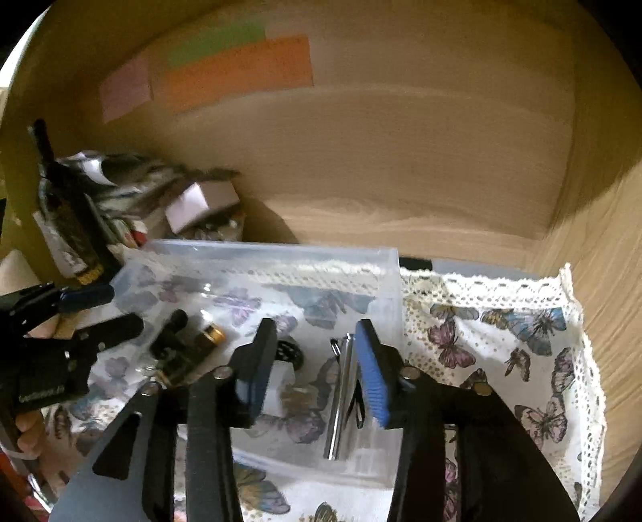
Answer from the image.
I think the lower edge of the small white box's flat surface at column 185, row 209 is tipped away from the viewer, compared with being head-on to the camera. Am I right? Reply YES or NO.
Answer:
YES
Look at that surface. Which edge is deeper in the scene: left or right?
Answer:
Left
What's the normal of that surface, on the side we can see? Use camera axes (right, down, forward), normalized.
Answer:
x=-0.19, y=0.39, z=-0.90
